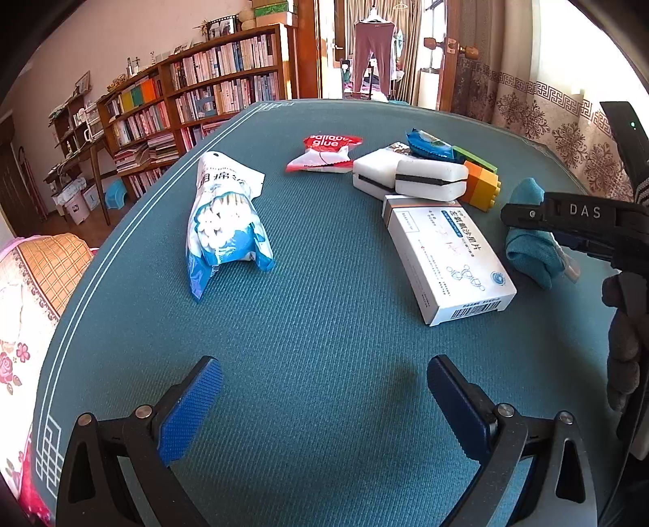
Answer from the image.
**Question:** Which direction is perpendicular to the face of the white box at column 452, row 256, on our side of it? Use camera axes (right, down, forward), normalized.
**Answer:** (-0.03, -0.65, -0.76)

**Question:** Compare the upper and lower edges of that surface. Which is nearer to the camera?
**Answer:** lower

